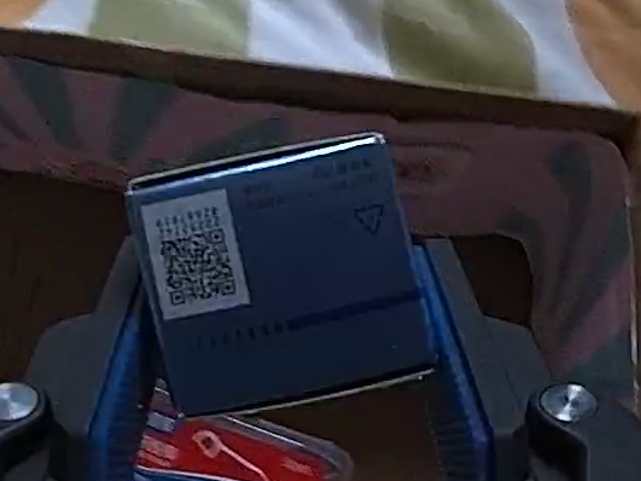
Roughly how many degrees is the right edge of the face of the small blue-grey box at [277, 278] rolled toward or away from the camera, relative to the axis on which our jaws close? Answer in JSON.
{"direction": "toward", "degrees": 2}
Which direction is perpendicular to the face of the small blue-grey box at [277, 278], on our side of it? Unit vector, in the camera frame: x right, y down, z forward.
[0.02, -0.01, -1.00]
